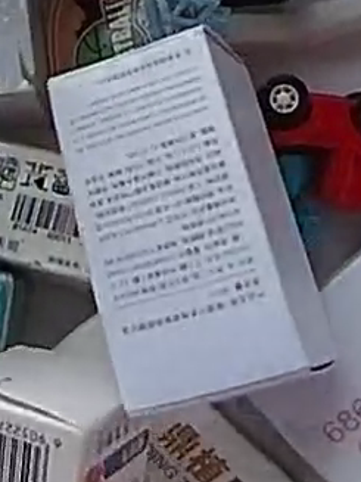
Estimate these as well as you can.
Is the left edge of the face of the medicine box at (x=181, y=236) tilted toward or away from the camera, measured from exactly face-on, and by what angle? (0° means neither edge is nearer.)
Away by 20 degrees.

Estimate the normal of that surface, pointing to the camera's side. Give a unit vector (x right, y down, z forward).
x=-0.34, y=-0.08, z=-0.94

